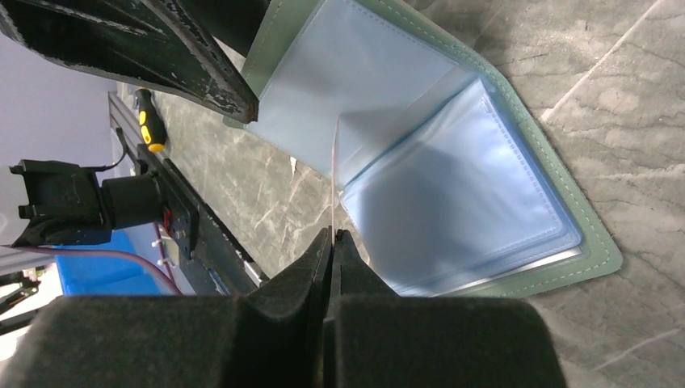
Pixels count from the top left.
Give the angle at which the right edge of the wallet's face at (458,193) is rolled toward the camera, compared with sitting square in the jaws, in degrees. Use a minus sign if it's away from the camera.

42

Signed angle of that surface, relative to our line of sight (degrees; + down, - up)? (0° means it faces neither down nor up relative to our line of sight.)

15

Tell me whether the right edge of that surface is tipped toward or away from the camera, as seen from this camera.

Toward

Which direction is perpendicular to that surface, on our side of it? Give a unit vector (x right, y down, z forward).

(-0.69, 0.24, -0.68)

